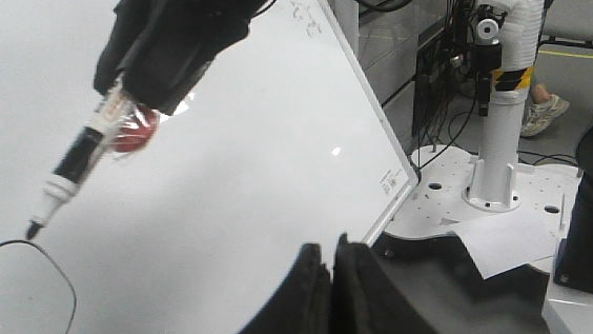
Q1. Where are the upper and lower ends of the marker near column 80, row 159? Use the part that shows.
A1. column 128, row 86 and column 28, row 239

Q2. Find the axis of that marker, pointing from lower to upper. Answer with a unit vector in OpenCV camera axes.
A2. [0.41, -0.86, 0.30]

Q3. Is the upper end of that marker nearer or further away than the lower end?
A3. Further away

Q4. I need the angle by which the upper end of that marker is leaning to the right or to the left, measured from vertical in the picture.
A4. 33 deg right

